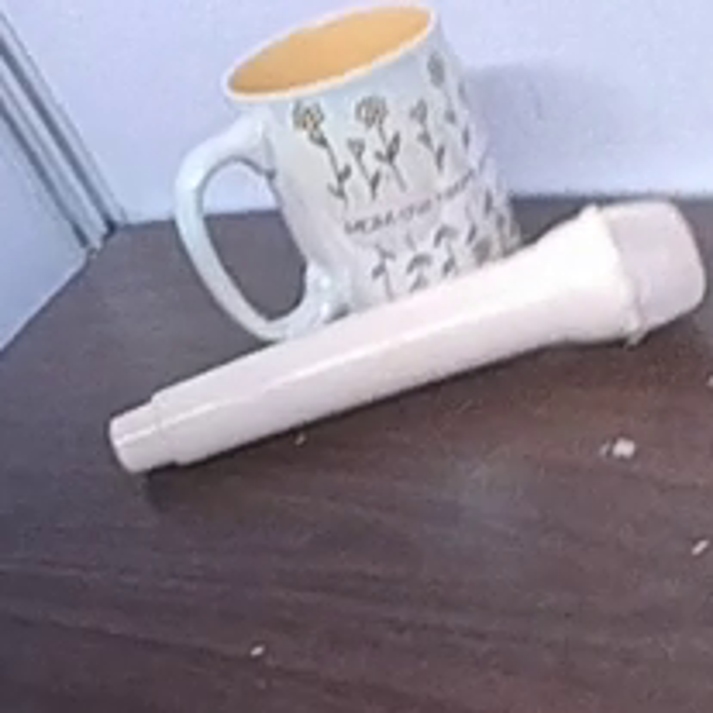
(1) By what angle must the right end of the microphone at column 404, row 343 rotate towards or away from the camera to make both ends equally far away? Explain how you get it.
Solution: Ends: right column 697, row 247; left column 115, row 453
Axis, left to right (right, down, forward): (0.92, -0.36, -0.14)
Result: Turn it 6 degrees away from the camera
